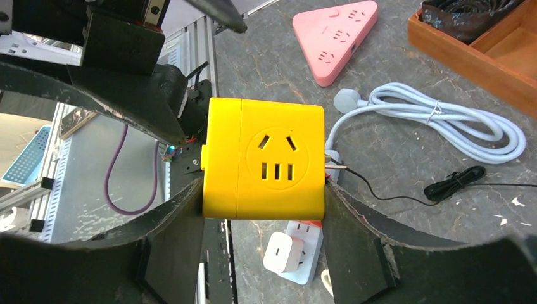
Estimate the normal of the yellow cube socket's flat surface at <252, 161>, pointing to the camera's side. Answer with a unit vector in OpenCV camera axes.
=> x=0.16, y=-0.16, z=-0.97
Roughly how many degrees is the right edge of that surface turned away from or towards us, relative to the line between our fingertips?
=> 9 degrees away
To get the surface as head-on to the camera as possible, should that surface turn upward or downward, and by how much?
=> Turn it 7 degrees down
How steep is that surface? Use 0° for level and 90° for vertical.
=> 37 degrees
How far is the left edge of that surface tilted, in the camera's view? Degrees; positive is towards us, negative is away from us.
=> 6
